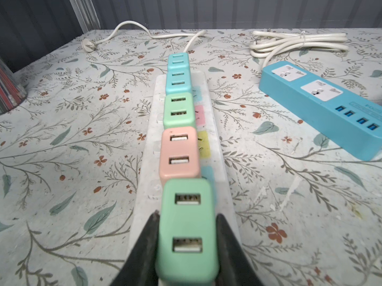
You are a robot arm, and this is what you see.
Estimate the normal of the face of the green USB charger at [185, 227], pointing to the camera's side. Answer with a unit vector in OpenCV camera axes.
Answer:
x=-0.04, y=-0.60, z=-0.80
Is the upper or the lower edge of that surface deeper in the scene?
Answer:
The upper edge
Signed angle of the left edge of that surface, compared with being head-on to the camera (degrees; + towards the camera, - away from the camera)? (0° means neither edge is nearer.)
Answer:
-4
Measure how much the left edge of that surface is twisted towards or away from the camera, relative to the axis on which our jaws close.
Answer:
Away from the camera by 3°
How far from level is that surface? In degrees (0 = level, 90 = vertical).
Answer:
5°
